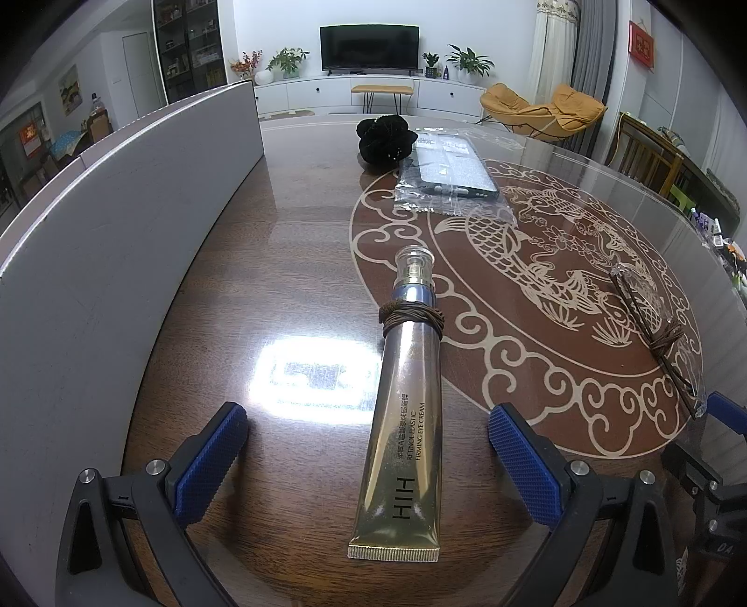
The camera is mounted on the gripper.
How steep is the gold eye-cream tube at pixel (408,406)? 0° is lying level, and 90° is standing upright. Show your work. Ends: upper (416,246); lower (390,563)
Axis, lower to upper (right, down, forward): (0.11, -0.80, 0.59)
Up: (0.01, -0.64, -0.77)
Result: 3°.
